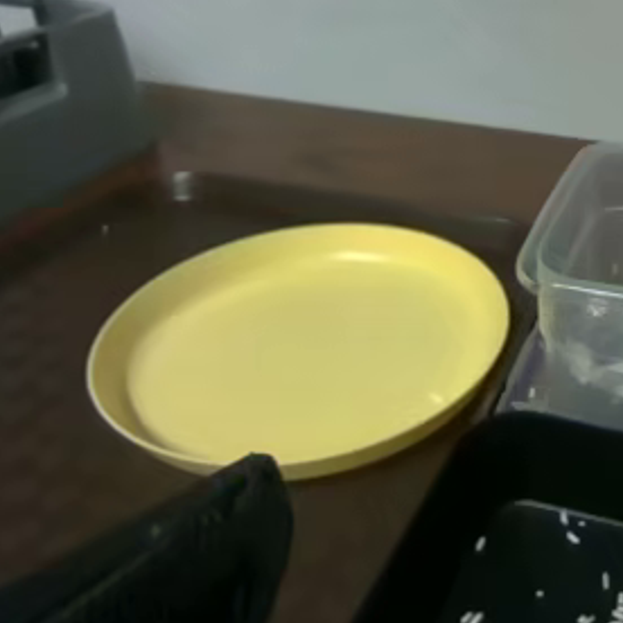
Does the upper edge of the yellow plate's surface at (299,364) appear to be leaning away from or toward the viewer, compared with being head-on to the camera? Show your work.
Normal (right, down, forward): x=-0.16, y=-0.80, z=-0.58
Result: Away
